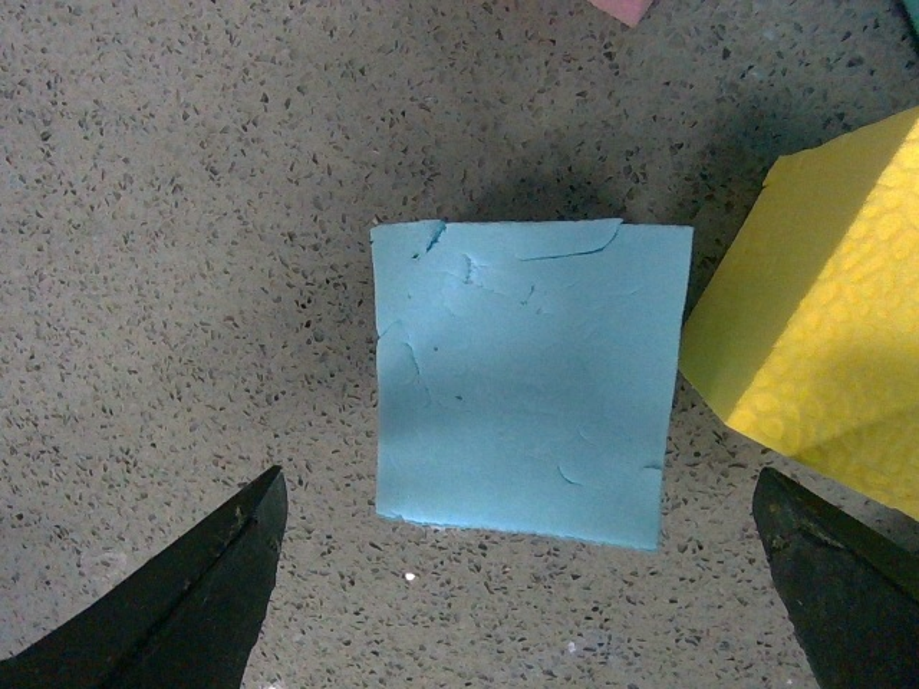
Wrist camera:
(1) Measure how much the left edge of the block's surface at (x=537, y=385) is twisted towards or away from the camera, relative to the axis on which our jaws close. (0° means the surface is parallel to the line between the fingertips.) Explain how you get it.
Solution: Normal (right, down, forward): (-0.20, 0.14, -0.97)
Line between the fingertips: (1.00, 0.02, 0.00)
Result: Away by 12 deg.
